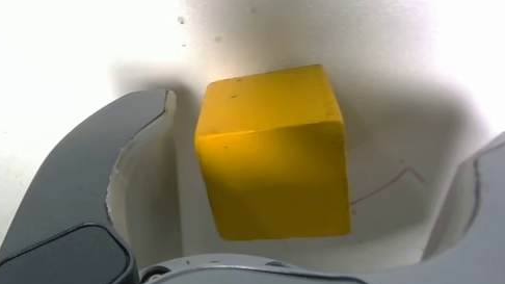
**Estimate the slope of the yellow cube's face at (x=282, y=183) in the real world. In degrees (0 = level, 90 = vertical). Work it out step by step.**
Normal (right, down, forward): [-0.02, 0.48, -0.88]
Up: [0.00, 0.52, -0.86]
Result: 3 deg

